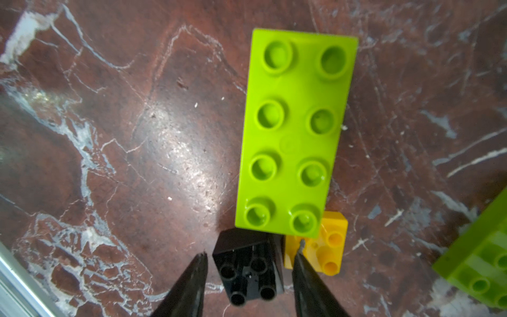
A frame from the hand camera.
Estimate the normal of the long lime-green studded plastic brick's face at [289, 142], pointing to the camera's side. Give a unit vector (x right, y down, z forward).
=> (-0.07, 0.24, -0.97)
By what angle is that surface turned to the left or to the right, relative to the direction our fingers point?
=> To the left by 5 deg.
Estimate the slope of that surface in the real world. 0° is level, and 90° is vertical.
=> 1 deg.
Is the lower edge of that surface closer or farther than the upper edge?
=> Farther.
